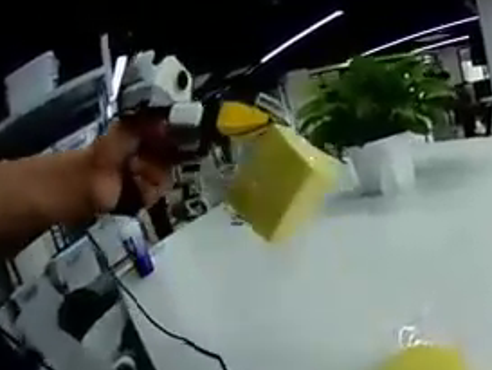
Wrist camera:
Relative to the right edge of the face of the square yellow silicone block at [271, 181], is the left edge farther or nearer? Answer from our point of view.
farther
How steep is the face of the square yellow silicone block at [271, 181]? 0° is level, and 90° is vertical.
63 degrees
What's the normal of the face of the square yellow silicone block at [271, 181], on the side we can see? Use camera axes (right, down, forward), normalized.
(-0.61, -0.16, -0.78)
